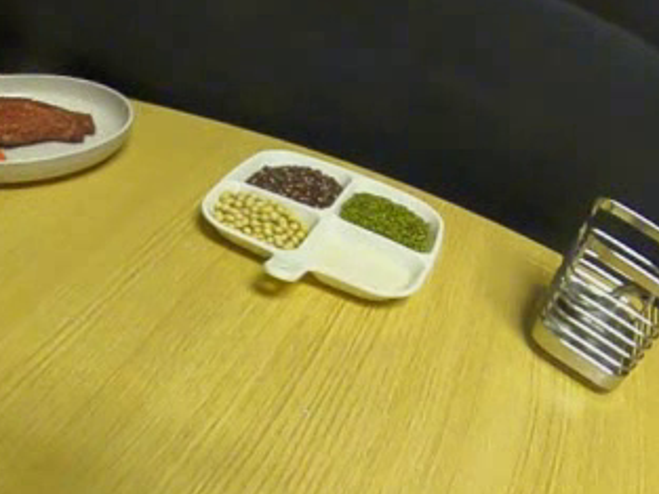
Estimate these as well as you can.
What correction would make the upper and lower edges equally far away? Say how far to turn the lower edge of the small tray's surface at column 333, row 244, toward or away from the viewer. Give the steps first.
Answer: Normal (right, down, forward): [0.24, -0.81, -0.54]
Result: turn it away from the viewer by 57 degrees
